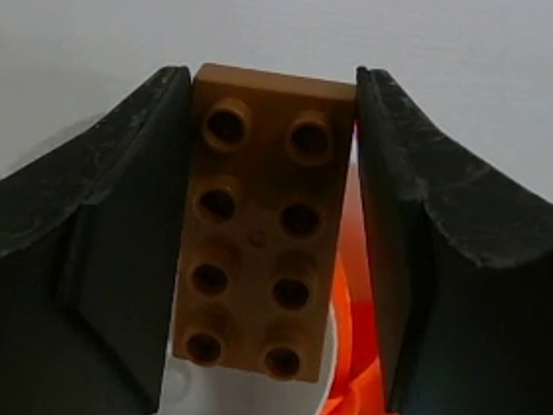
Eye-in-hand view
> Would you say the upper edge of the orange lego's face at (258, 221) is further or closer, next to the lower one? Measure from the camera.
closer
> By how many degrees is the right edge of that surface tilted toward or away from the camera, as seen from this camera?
6 deg toward
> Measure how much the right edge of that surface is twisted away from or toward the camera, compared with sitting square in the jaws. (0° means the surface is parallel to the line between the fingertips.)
3 deg toward
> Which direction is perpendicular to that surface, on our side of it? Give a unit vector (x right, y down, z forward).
(-0.08, 0.42, -0.90)
